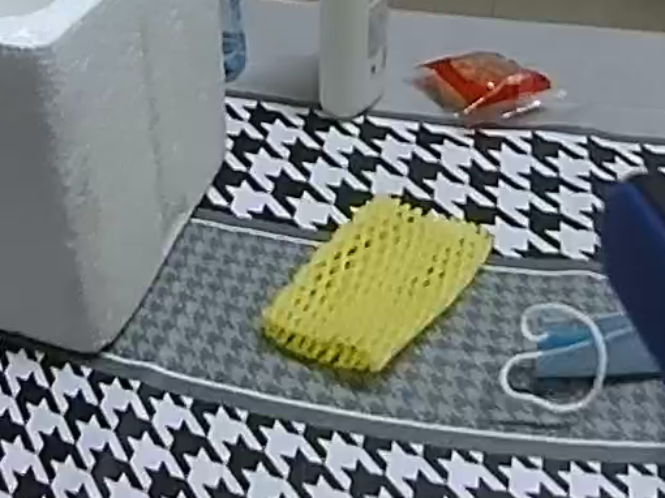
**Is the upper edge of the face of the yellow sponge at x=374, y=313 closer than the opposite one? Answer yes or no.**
no

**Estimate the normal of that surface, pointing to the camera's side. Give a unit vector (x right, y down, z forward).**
x=0.00, y=-0.81, z=-0.59

